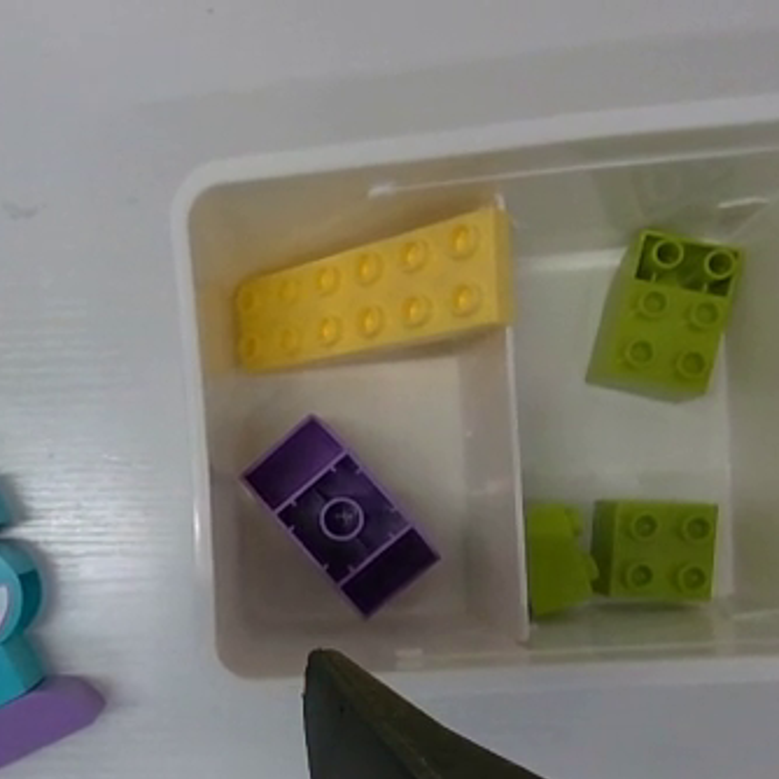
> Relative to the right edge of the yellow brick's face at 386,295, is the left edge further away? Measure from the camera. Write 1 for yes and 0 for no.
1
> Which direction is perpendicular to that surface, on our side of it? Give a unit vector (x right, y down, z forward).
[-0.56, -0.05, -0.82]
